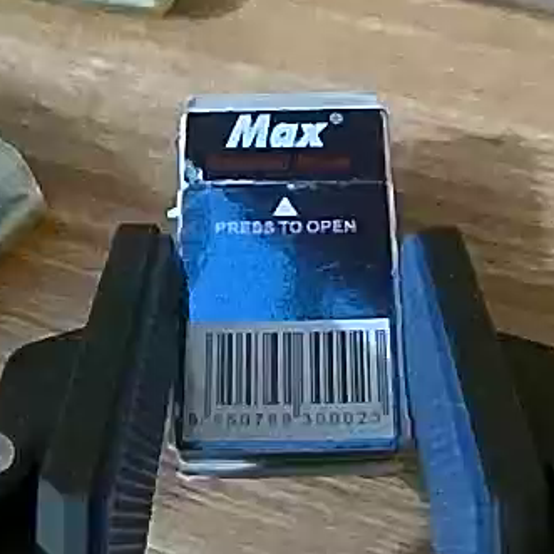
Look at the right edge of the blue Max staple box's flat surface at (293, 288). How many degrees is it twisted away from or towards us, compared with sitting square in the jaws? 0°
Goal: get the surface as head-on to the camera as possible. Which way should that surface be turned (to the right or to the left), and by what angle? turn it left by 1°
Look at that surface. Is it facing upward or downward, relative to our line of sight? up
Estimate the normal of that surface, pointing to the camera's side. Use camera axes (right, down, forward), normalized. (0.00, -0.34, -0.94)
